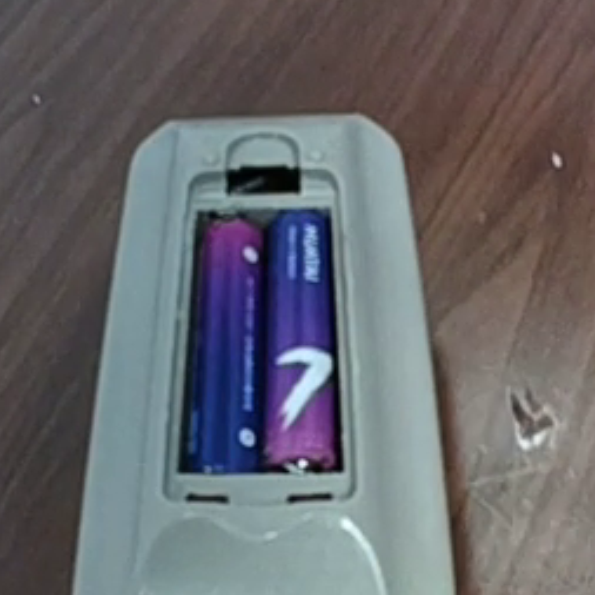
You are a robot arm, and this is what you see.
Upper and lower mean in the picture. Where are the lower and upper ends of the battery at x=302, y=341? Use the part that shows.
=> x=301, y=471 and x=302, y=210
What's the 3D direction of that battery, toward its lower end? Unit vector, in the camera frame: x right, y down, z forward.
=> x=-0.01, y=0.80, z=-0.60
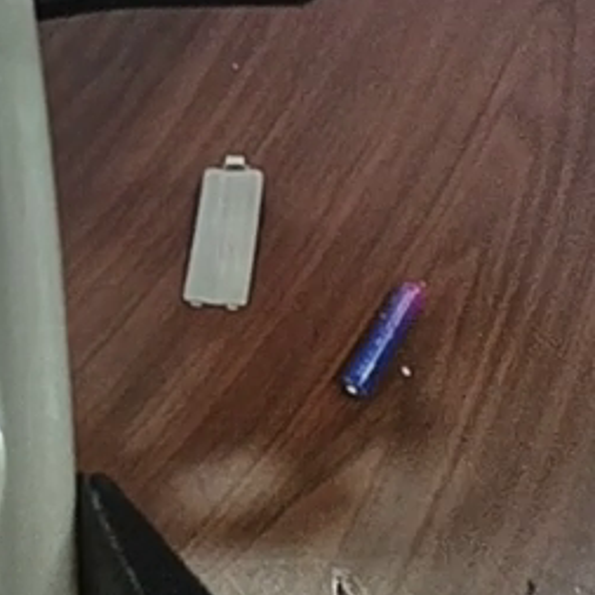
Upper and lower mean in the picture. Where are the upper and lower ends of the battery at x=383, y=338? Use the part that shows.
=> x=418, y=280 and x=347, y=394
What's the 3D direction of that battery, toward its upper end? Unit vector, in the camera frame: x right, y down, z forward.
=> x=0.53, y=-0.73, z=0.42
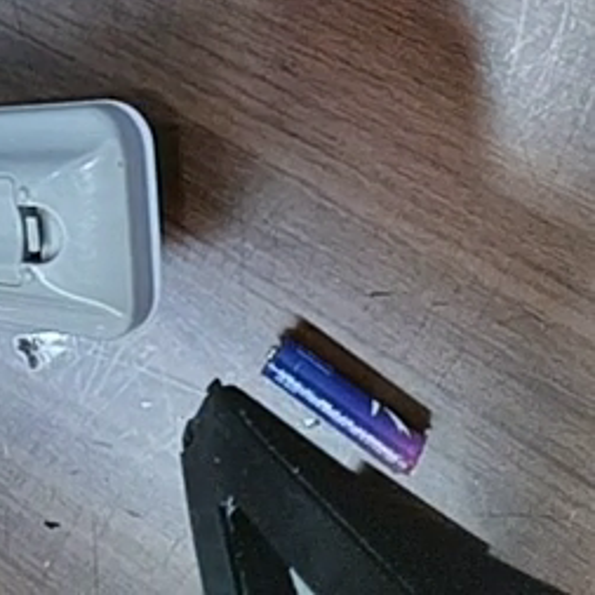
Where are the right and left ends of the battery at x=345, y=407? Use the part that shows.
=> x=418, y=461 and x=271, y=352
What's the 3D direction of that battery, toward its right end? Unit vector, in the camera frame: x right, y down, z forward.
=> x=0.81, y=0.58, z=0.00
